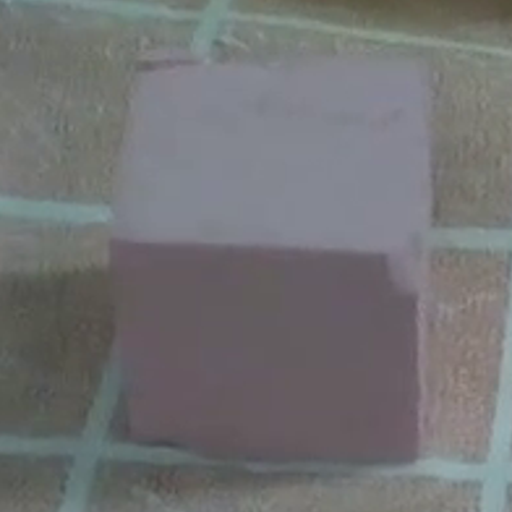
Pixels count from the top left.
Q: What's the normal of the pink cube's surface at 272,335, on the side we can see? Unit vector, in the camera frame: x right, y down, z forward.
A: (-0.14, 0.67, -0.73)
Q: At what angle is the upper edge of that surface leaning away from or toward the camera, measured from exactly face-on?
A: toward by 44°
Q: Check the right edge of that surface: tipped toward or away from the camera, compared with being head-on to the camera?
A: toward
